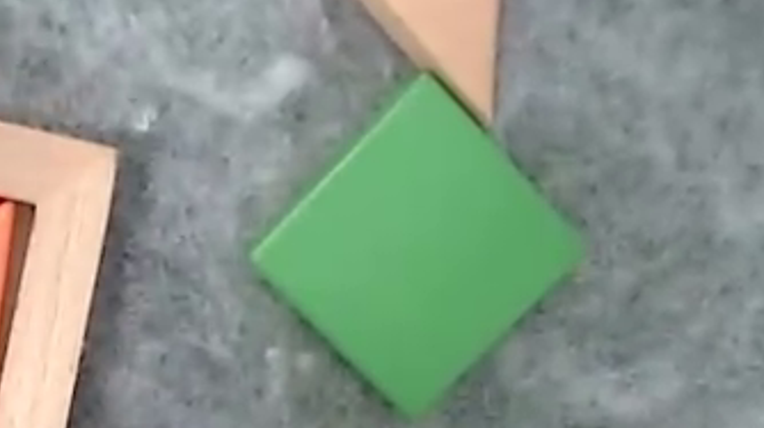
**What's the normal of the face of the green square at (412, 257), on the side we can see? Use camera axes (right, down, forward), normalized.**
(0.27, 0.01, -0.96)

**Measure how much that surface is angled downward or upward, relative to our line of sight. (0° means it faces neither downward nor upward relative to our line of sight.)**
down by 3°

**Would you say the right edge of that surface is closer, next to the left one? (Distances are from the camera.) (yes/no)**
no

